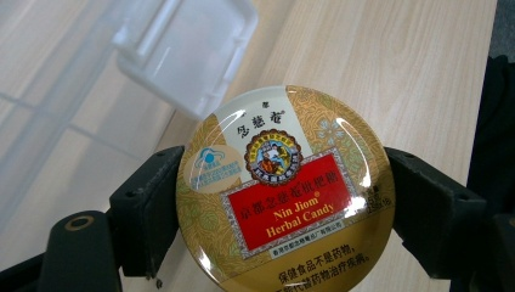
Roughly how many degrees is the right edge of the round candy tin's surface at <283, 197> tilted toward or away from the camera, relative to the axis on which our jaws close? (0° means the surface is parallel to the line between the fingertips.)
Away from the camera by 2°
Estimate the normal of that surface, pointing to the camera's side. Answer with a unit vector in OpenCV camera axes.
[0.03, -0.13, -0.99]
